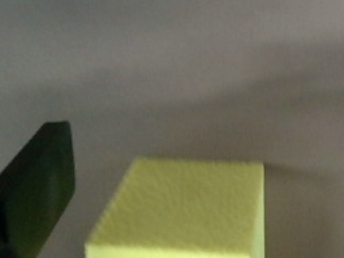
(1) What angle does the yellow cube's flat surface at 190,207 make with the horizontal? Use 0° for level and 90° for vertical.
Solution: 85 deg
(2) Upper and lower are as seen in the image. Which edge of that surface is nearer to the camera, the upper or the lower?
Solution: the lower edge
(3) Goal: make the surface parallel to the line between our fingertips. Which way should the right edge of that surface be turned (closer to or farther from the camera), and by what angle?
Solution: turn it closer to the camera by 3 deg
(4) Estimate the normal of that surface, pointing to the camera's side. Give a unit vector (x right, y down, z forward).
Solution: [0.00, -0.93, -0.37]
